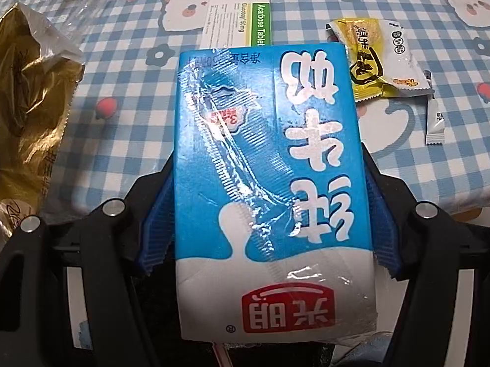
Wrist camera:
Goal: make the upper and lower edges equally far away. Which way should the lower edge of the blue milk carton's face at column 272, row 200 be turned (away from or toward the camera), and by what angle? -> turn it 4 deg away from the camera
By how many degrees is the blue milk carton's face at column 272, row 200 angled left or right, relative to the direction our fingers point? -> 0 deg
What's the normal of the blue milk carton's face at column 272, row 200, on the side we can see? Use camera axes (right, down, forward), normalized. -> [-0.09, -0.13, -0.99]
